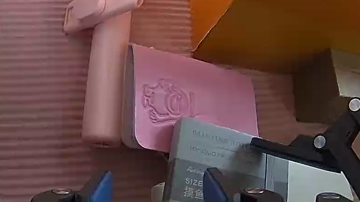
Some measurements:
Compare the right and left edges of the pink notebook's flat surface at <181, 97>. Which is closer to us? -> The left edge.
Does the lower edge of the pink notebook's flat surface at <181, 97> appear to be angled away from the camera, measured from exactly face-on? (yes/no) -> No.
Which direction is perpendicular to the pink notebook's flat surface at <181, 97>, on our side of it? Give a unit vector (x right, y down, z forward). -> [0.46, -0.36, -0.81]
